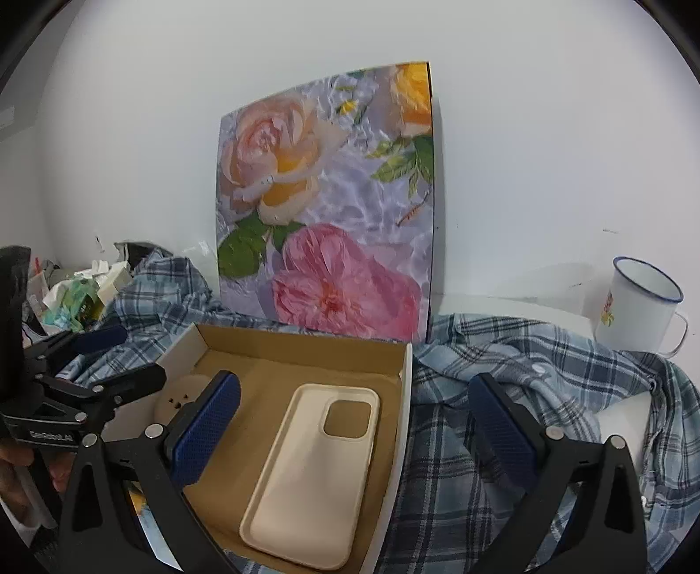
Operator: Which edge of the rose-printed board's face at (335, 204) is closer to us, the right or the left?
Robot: The right edge.
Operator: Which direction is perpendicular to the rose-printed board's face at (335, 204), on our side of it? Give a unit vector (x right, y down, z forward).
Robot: x=-0.42, y=0.20, z=-0.89
